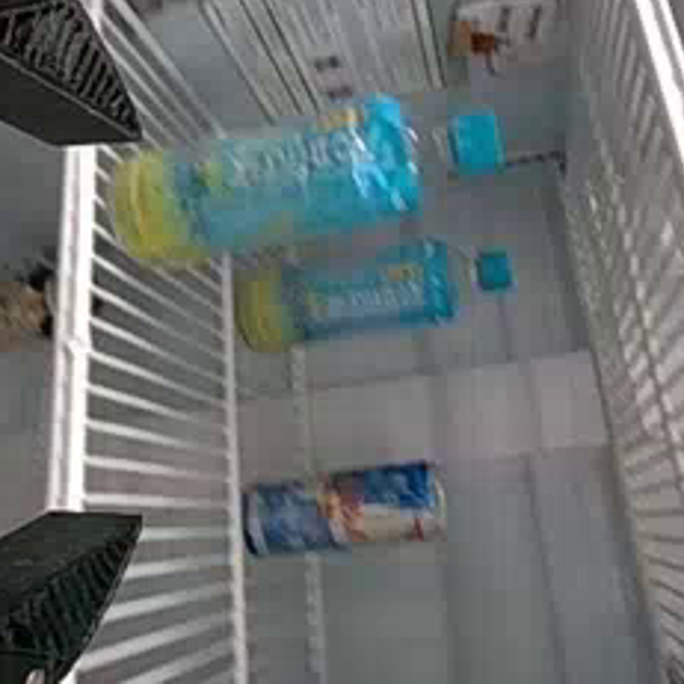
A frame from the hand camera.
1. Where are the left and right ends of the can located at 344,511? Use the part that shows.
243,527 and 443,496
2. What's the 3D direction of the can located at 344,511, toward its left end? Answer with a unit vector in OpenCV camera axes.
x=-0.95, y=0.20, z=0.23
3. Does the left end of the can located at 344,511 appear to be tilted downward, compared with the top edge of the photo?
Yes.
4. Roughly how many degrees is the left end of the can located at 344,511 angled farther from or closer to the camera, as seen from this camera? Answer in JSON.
{"direction": "farther", "degrees": 16}
